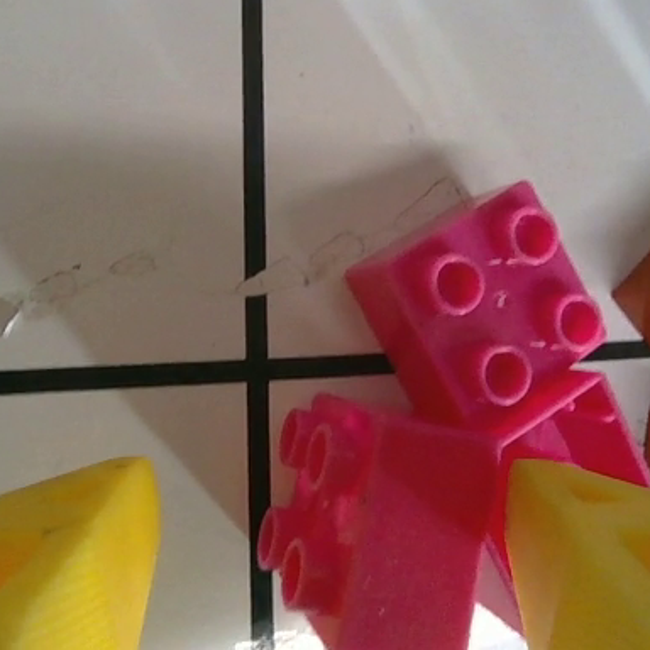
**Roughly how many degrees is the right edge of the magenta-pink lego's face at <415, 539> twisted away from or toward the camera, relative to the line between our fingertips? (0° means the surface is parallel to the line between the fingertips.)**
14 deg away

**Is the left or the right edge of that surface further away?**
right

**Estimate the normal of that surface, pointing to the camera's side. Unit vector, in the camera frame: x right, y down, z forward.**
(0.25, 0.02, -0.97)

